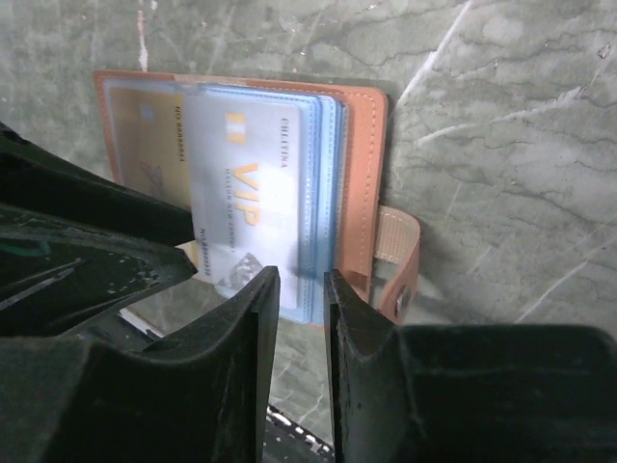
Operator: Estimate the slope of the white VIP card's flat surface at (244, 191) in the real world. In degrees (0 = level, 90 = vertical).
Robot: 2 degrees
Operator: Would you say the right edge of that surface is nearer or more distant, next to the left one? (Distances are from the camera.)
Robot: nearer
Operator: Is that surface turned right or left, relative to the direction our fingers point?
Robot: left
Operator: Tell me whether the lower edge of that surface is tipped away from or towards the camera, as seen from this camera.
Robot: away from the camera
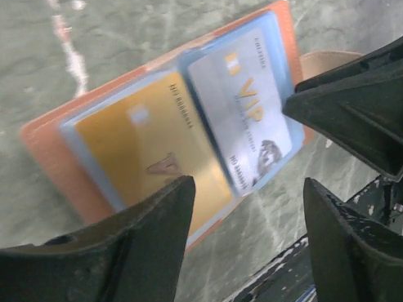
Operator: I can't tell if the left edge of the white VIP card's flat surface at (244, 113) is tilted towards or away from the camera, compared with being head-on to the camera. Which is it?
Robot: towards the camera
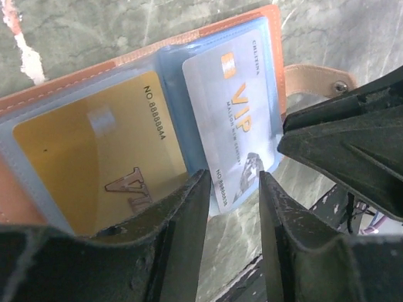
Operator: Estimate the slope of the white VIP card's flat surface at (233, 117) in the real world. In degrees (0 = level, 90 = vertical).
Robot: 1 degree
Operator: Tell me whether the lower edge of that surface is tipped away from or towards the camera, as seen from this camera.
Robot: away from the camera
